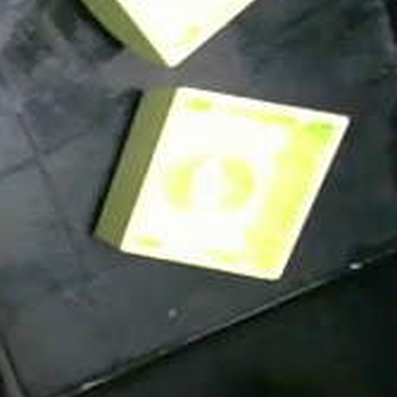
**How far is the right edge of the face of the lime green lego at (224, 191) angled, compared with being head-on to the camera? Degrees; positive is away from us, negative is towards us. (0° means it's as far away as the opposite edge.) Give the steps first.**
Normal (right, down, forward): [0.30, 0.12, -0.95]
Result: 19

